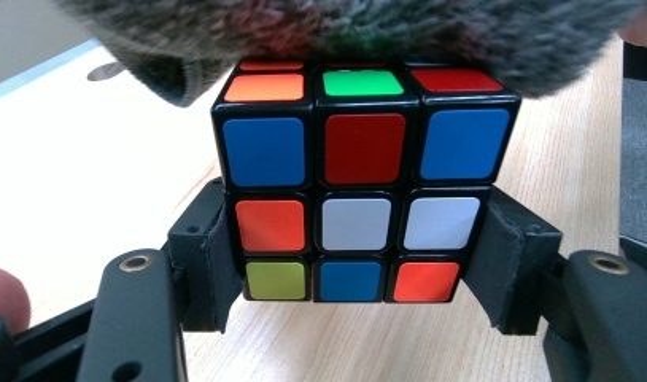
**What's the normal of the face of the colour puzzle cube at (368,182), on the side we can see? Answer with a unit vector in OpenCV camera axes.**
[0.03, 0.52, -0.85]

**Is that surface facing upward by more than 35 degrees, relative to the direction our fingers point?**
no

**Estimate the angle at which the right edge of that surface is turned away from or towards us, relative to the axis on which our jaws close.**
0 degrees

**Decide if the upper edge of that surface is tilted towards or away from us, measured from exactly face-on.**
towards

